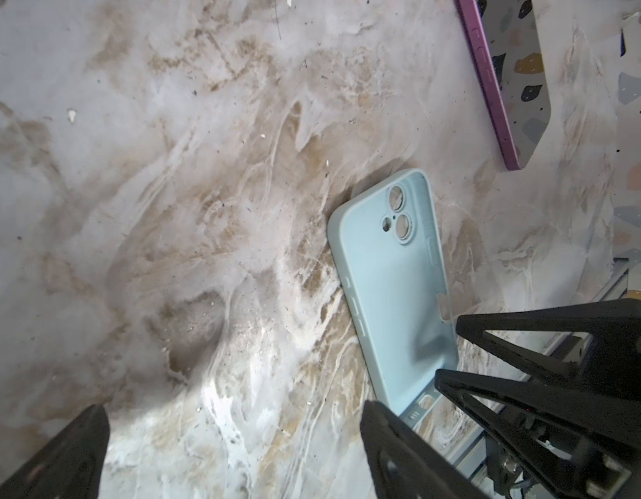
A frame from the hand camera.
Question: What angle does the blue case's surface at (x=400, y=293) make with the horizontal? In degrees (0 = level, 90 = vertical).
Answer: 1°

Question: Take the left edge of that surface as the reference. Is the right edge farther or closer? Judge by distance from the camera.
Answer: farther

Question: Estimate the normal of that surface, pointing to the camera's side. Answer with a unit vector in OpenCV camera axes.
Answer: [0.69, 0.06, -0.72]

